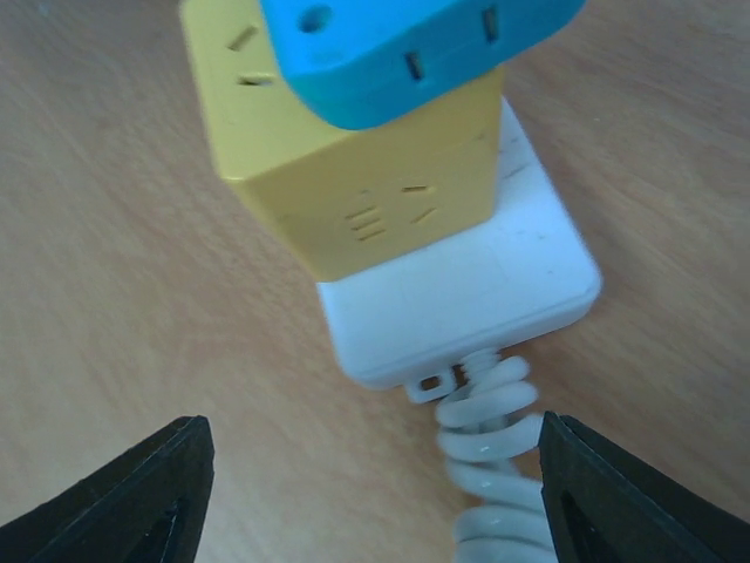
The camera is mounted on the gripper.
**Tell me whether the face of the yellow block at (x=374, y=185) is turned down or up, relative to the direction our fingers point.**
Down.

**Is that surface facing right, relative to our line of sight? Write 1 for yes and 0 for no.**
1

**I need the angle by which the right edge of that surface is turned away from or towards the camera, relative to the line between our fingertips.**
18 deg away from the camera.

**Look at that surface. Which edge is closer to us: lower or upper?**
The upper edge.

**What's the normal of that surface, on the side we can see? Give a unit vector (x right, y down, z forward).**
x=0.30, y=0.88, z=-0.38

